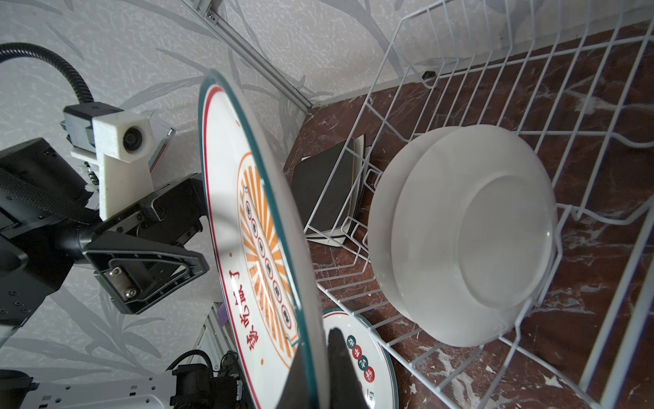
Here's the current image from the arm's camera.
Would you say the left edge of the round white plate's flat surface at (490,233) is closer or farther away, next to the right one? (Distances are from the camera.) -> closer
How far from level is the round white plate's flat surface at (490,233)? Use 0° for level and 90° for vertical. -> 67°
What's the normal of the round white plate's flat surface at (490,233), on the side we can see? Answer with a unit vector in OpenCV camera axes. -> x=0.30, y=0.05, z=-0.95
